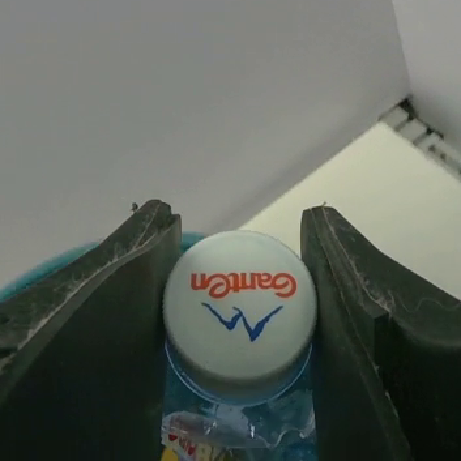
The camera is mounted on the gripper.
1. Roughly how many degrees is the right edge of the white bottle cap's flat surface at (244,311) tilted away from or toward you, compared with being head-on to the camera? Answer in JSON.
{"direction": "none", "degrees": 0}
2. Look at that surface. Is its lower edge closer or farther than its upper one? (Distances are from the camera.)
Closer
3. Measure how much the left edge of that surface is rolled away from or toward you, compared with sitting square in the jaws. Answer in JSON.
{"direction": "toward", "degrees": 1}
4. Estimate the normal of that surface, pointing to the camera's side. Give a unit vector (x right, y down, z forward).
(-0.02, -0.48, -0.88)
